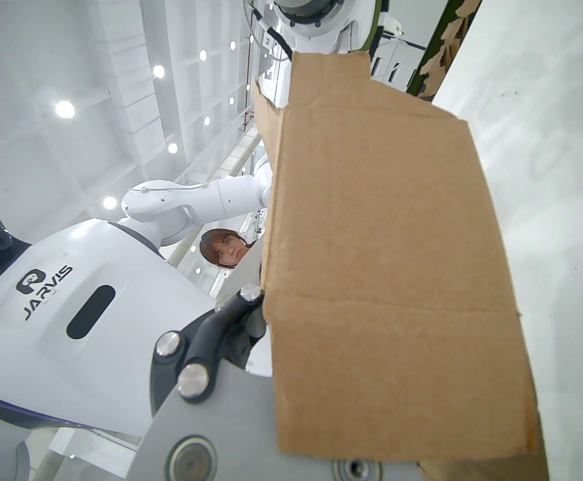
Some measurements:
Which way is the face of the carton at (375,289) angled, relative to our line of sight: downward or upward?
up
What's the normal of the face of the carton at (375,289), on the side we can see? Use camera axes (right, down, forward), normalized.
[0.01, -0.35, -0.94]
